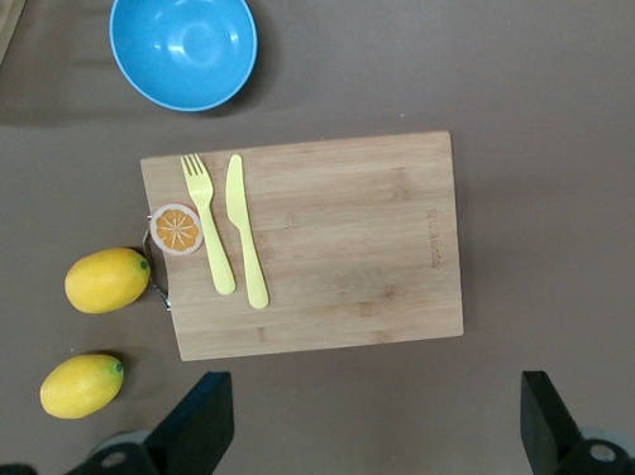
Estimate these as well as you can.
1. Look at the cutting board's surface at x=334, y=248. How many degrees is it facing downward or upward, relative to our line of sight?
Down by 18 deg
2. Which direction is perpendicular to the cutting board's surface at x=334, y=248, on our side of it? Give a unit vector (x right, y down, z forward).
(-0.13, 0.28, -0.95)
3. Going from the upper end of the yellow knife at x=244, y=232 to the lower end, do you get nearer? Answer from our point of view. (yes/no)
No
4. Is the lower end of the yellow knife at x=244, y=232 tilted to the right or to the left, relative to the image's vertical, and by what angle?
Right by 13 deg
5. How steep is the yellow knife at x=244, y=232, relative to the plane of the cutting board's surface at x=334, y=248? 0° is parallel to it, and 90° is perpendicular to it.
0 deg
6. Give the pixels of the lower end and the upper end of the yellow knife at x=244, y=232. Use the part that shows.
x=261, y=308 and x=227, y=155
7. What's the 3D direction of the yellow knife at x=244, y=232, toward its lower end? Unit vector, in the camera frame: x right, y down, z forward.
(0.19, 0.95, 0.25)
